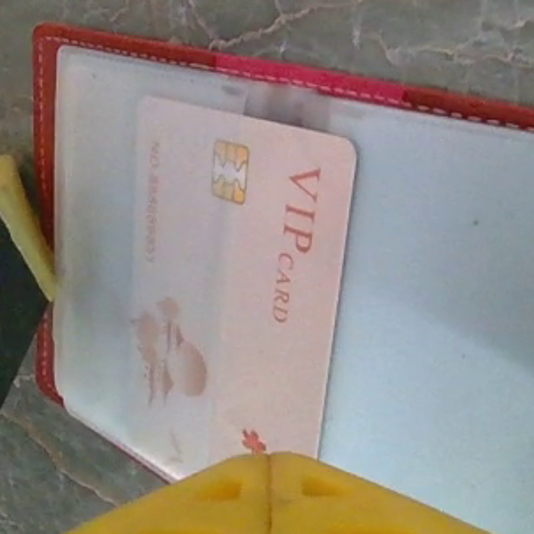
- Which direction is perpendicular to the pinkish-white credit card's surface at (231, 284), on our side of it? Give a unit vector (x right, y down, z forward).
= [-0.60, 0.21, -0.77]
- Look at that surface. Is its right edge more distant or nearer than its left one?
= Nearer
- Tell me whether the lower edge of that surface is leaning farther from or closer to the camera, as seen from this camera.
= Farther
